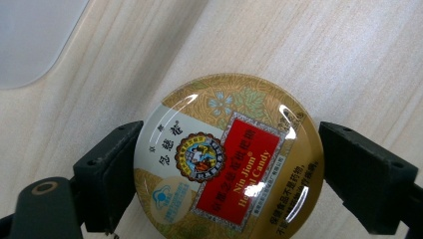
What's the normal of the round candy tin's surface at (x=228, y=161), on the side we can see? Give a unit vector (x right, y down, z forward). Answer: x=0.01, y=0.09, z=-1.00
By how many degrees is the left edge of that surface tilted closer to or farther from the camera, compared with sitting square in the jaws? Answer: 0 deg
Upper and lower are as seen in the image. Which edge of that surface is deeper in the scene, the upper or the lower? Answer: Lower
